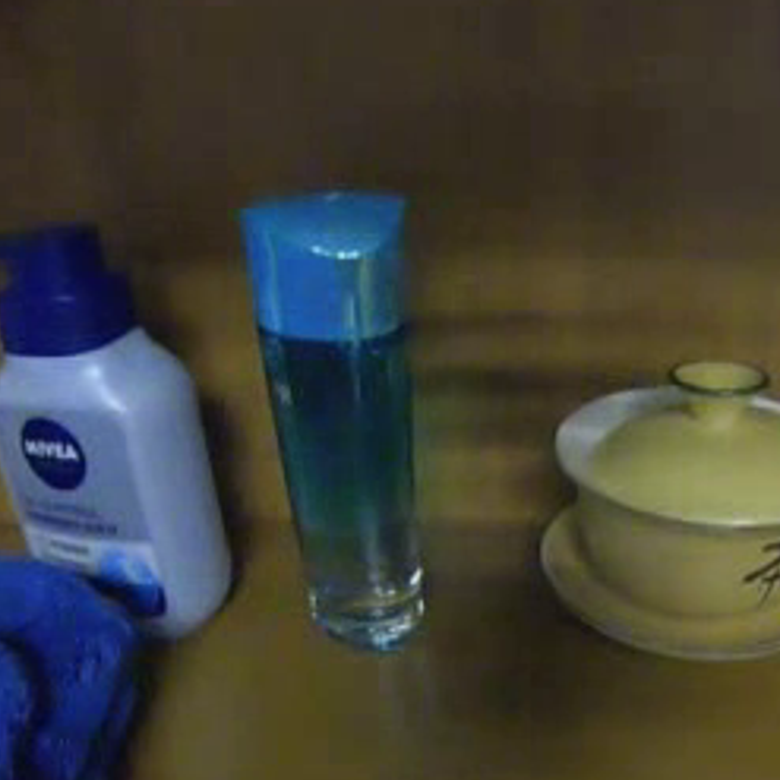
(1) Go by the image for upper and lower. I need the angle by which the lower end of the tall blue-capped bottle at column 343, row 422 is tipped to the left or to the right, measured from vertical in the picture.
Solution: right by 8°
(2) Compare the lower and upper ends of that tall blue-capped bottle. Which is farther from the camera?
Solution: lower
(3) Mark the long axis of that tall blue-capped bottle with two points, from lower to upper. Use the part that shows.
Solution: column 379, row 653 and column 317, row 193
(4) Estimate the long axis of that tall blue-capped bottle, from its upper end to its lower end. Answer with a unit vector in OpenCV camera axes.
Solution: (0.09, 0.92, 0.38)
